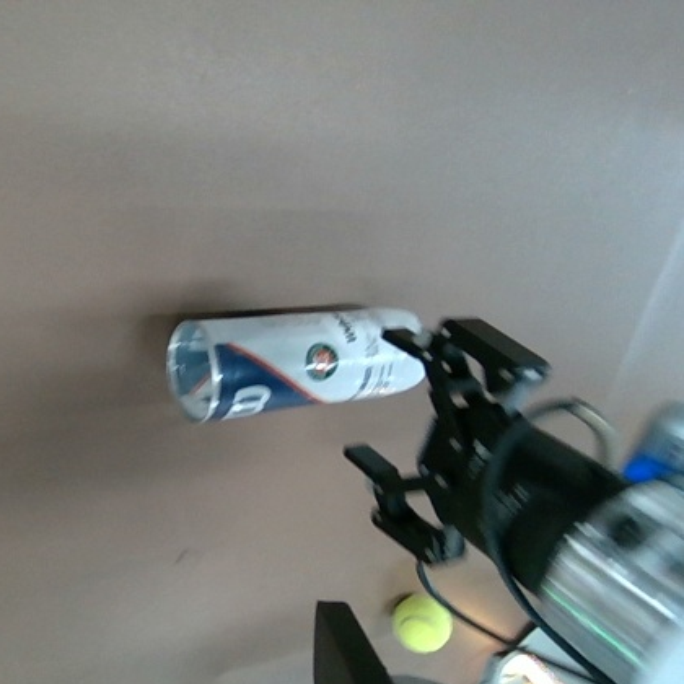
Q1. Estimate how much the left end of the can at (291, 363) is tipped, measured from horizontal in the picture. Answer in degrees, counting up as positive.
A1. -6

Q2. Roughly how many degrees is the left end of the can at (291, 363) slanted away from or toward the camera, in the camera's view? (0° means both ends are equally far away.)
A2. Toward by 36°.

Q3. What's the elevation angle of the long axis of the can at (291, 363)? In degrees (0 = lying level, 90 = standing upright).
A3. 0°.

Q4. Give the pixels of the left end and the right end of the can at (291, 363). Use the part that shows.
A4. (169, 375) and (422, 349)

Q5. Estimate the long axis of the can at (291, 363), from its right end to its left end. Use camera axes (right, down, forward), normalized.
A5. [-0.77, 0.06, -0.63]

